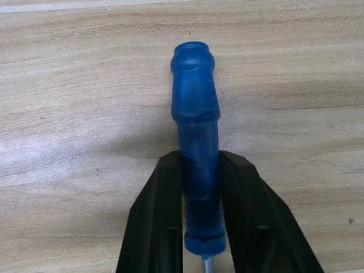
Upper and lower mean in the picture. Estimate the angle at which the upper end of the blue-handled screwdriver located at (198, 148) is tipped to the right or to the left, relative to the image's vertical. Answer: 4 degrees left
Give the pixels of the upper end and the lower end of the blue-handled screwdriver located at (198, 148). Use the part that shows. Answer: (190, 41) and (206, 259)
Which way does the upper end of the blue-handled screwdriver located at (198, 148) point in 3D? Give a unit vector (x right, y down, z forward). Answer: (-0.07, -1.00, 0.00)
